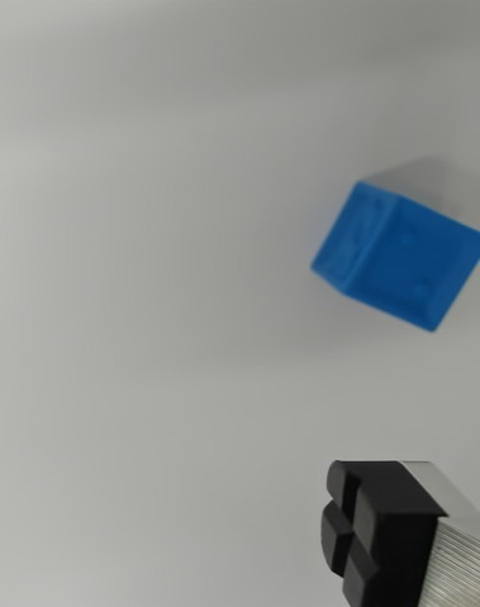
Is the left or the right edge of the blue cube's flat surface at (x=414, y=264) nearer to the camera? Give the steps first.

Normal (right, down, forward): (0.22, 0.28, -0.94)
Result: left

